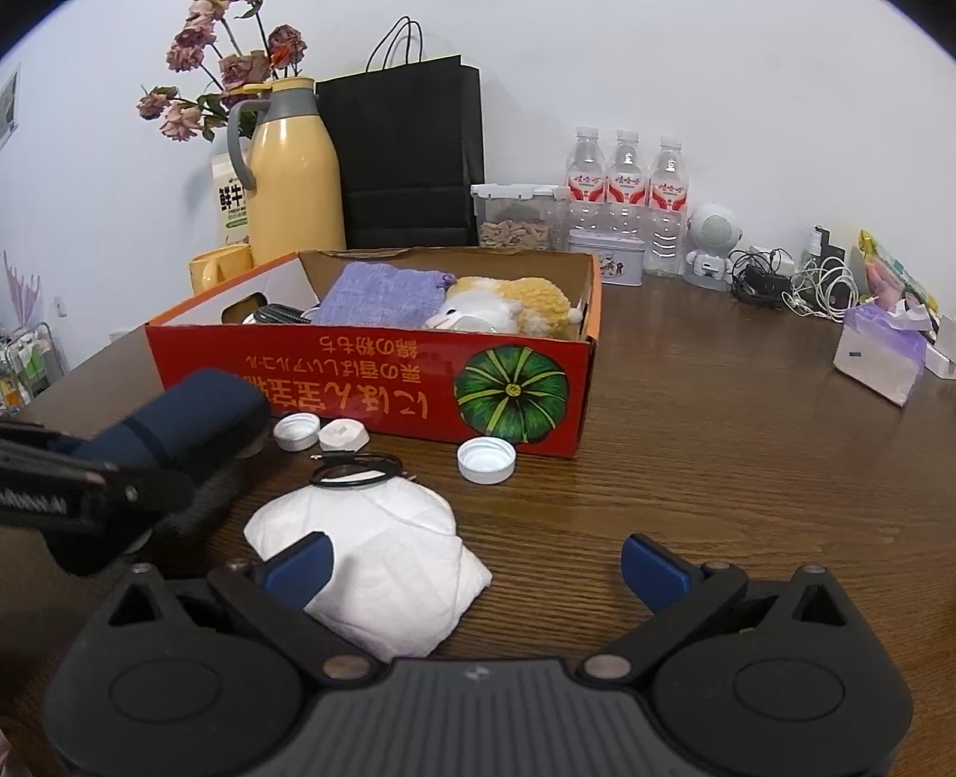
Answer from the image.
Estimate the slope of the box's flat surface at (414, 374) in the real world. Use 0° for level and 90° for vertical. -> 87°
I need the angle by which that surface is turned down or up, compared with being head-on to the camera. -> 31° down
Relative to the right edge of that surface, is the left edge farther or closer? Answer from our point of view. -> Farther
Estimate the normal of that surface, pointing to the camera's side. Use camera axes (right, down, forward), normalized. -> [-0.24, 0.50, -0.83]
